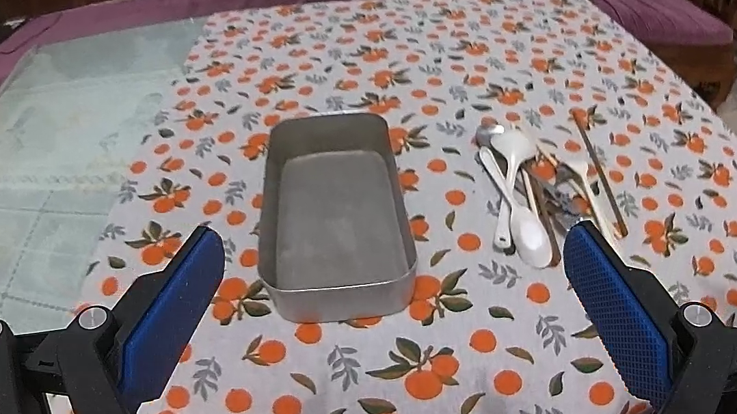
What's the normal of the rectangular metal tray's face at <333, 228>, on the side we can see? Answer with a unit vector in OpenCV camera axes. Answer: x=-0.04, y=-0.65, z=-0.76
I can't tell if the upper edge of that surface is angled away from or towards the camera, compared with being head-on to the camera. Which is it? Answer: Away from the camera
